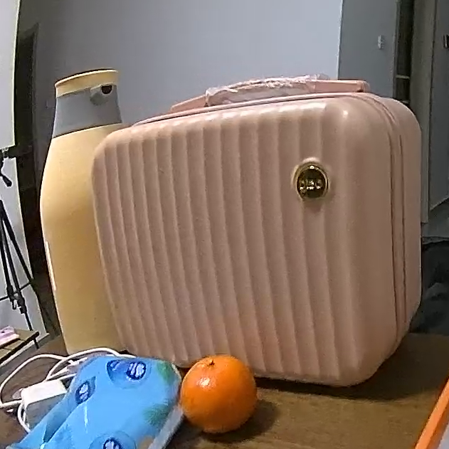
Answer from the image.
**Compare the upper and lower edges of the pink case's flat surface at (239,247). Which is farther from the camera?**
lower

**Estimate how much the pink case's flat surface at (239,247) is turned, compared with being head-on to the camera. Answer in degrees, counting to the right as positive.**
-34

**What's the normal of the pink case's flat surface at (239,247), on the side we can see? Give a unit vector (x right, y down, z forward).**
x=-0.56, y=0.23, z=-0.79

